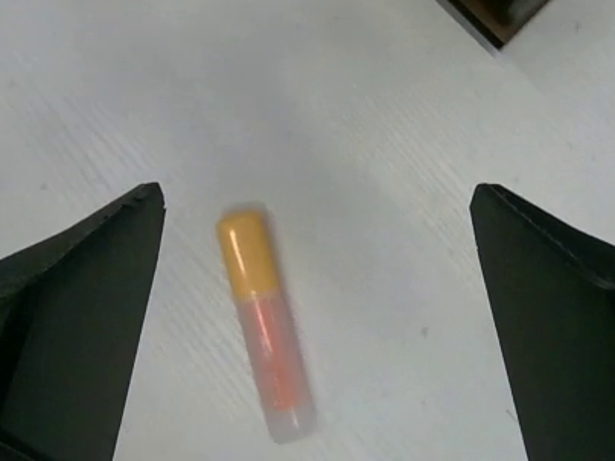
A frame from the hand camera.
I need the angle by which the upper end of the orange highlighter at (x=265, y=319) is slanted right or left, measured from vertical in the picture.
Left by 14°.
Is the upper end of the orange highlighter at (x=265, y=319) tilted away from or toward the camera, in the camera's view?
Toward the camera.
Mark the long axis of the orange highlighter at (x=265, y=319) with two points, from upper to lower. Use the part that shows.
(x=237, y=210) and (x=295, y=439)
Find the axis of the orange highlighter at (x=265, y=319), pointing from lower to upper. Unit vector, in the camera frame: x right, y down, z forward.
(-0.25, -0.95, -0.18)
